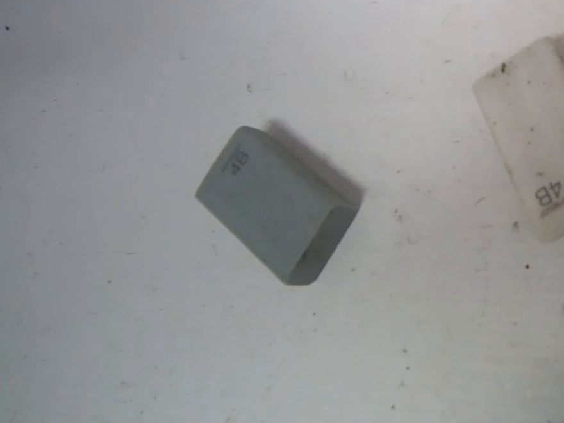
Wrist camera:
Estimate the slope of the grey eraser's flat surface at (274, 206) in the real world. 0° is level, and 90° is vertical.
1 degree.

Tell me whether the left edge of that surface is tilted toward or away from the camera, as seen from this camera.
Away from the camera.

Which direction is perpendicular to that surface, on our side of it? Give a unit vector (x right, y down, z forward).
x=-0.75, y=-0.14, z=-0.64

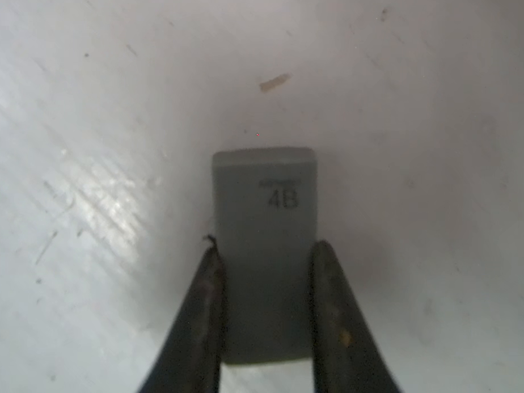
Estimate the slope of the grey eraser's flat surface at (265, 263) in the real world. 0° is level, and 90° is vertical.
4 degrees.

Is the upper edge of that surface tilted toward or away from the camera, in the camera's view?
Toward the camera.

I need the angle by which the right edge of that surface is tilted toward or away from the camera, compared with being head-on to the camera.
4 degrees away from the camera.

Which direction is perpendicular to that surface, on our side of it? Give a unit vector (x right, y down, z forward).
x=0.06, y=0.35, z=-0.94

